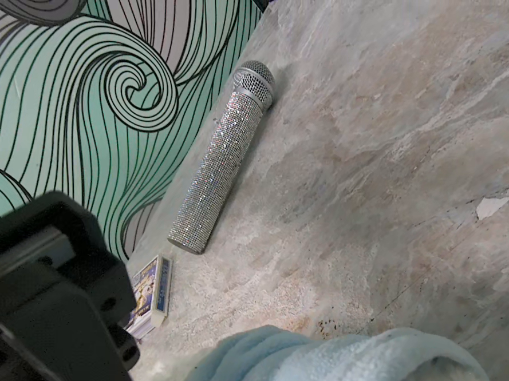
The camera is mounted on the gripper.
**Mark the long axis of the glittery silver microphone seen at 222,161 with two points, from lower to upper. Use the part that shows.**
182,248 and 265,65

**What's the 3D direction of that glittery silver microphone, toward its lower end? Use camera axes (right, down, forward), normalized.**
[-0.44, 0.85, -0.29]

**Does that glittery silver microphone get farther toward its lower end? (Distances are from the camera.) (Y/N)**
N

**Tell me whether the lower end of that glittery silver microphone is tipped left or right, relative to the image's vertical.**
Left

